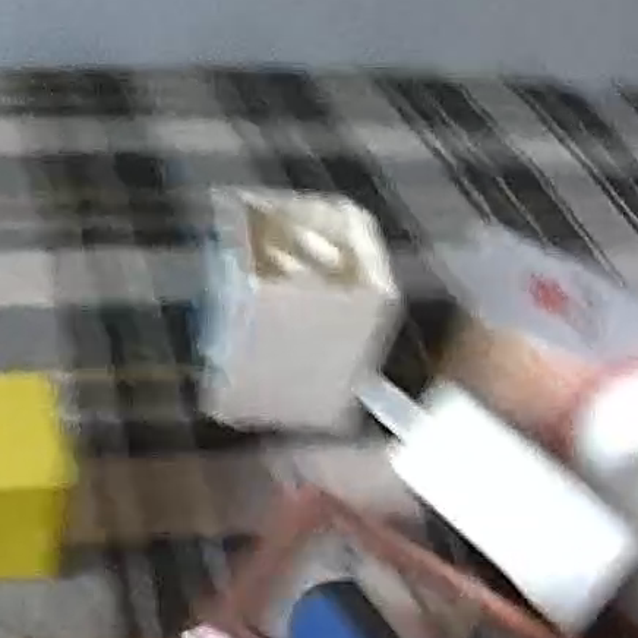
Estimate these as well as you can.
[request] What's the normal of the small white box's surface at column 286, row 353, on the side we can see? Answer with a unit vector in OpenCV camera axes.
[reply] (0.11, 0.64, -0.76)
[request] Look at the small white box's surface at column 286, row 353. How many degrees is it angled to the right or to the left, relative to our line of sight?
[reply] To the right by 6 deg
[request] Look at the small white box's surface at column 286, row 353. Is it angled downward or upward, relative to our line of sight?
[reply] Downward
